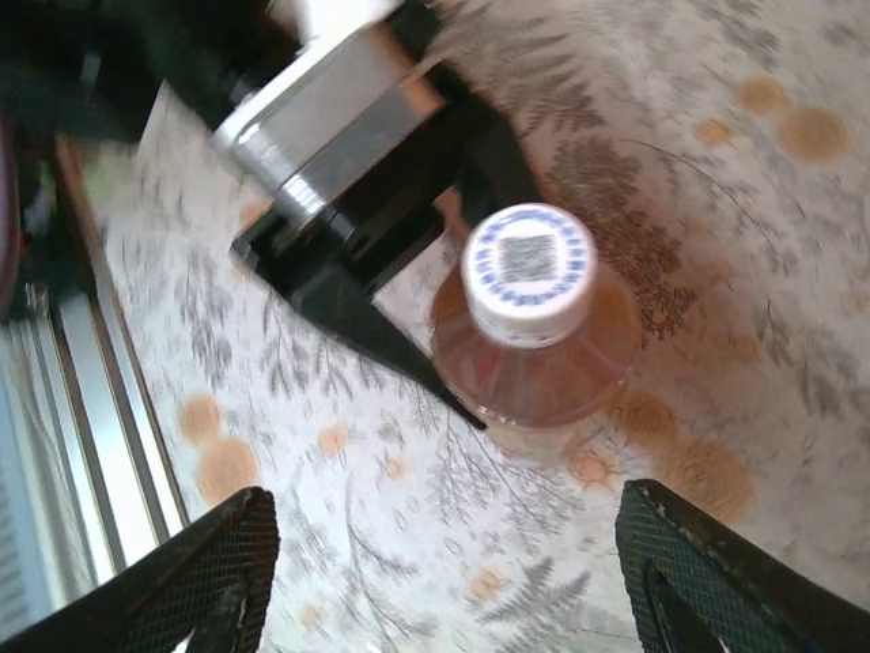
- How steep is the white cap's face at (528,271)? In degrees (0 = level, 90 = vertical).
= 3°
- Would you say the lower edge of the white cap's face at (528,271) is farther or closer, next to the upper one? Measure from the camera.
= Closer
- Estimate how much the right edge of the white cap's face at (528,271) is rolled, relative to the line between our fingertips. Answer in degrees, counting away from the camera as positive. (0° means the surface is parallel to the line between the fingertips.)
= -9
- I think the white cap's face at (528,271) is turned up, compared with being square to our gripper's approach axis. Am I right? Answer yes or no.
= Yes
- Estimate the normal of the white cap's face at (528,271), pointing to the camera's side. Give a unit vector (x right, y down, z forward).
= x=-0.17, y=-0.26, z=-0.95
